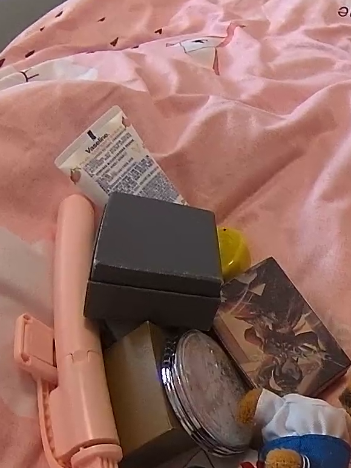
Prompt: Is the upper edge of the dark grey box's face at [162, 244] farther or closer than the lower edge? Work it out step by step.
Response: Normal (right, down, forward): x=0.26, y=-0.80, z=-0.54
Result: Farther

